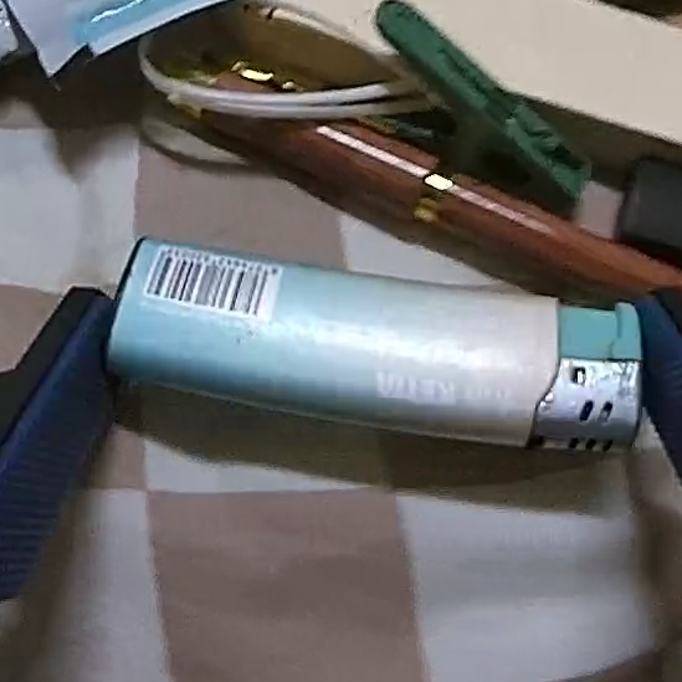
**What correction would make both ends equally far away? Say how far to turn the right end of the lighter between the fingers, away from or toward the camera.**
turn it 1° away from the camera

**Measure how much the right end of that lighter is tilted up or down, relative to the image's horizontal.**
10° down

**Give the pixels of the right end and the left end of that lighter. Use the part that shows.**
x=646, y=394 and x=115, y=296

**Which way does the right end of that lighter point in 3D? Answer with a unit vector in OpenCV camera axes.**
x=0.98, y=0.19, z=-0.07

